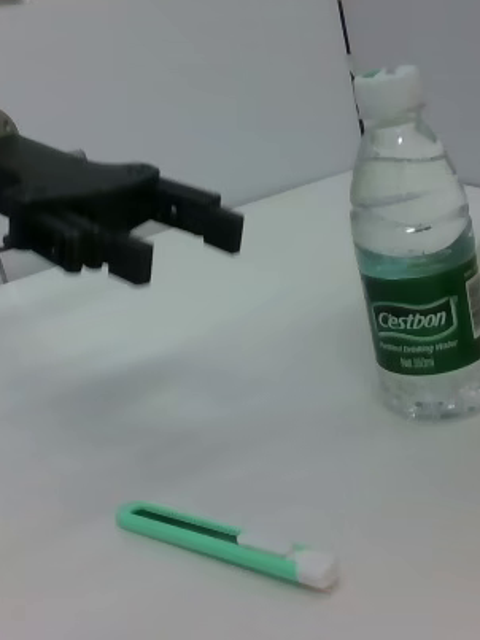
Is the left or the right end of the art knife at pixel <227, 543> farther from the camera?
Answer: The left end
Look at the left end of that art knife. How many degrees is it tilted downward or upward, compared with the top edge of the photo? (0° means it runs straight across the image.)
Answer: 17° upward
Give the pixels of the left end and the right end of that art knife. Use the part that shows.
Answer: <118, 511> and <337, 576>
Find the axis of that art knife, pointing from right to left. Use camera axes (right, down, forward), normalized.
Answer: [-0.73, -0.05, 0.69]
